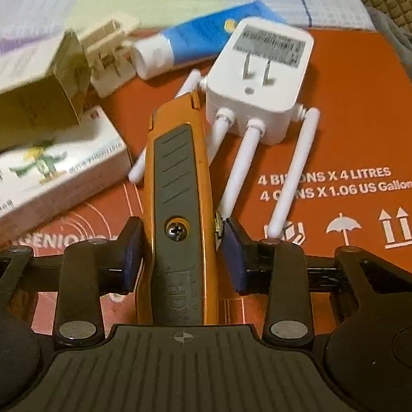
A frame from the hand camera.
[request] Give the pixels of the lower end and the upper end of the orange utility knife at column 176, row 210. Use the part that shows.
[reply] column 180, row 326 and column 173, row 93
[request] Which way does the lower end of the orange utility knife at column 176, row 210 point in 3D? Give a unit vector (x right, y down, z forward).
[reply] x=0.07, y=0.90, z=-0.43
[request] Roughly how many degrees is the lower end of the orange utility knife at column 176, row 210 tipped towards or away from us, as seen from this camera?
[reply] 28° towards
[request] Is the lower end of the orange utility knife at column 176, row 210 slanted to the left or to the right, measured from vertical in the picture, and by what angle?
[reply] 2° right
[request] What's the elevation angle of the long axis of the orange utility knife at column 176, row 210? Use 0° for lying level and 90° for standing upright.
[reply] 2°
